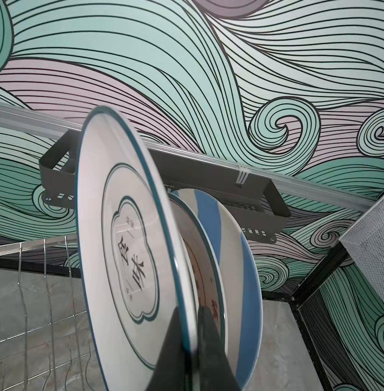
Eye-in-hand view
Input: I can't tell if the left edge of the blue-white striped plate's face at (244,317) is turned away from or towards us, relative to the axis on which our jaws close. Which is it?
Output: away
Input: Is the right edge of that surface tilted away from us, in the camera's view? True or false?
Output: false
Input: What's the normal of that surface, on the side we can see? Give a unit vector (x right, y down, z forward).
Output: [-0.84, -0.12, -0.53]
